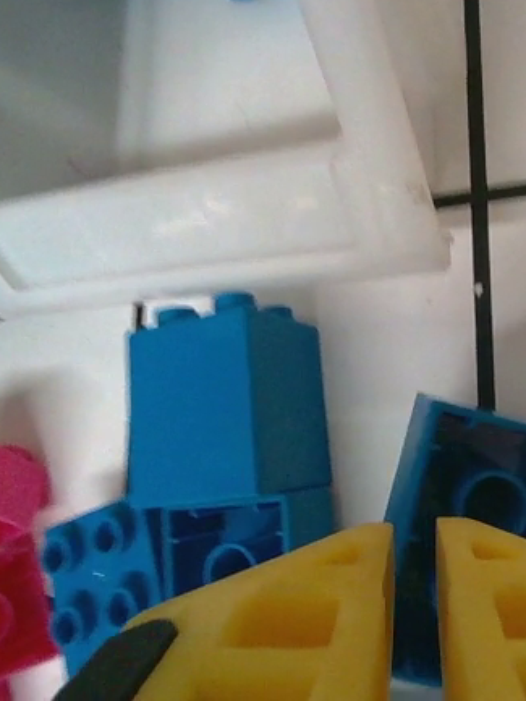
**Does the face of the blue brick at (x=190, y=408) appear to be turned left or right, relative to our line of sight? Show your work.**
Normal (right, down, forward): (-0.54, -0.13, -0.83)
Result: left

